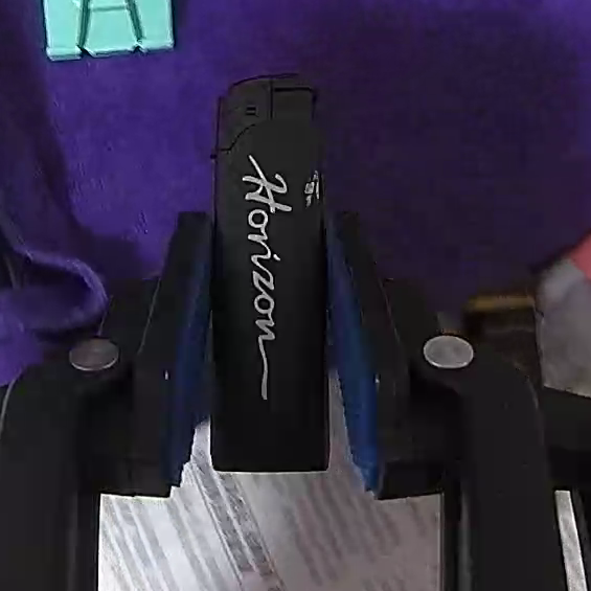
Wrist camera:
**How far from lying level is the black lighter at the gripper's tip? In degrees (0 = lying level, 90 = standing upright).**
5 degrees

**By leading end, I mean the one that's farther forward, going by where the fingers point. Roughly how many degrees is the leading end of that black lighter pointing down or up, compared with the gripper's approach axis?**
Up by 47 degrees

